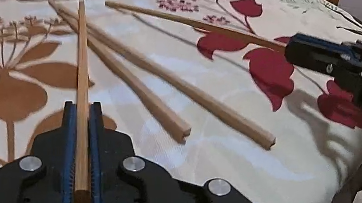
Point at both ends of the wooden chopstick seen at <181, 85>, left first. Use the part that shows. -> <85, 26> and <274, 144>
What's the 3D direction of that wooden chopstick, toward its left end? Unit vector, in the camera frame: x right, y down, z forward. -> x=-0.76, y=-0.51, z=0.41
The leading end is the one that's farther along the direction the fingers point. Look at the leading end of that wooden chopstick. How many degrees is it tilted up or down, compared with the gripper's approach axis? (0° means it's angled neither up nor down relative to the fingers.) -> 12° up
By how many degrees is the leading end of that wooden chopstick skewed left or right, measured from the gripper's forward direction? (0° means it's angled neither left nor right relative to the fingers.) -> 34° left
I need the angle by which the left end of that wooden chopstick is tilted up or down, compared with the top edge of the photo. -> 32° up
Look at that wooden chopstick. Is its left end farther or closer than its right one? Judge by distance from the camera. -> farther
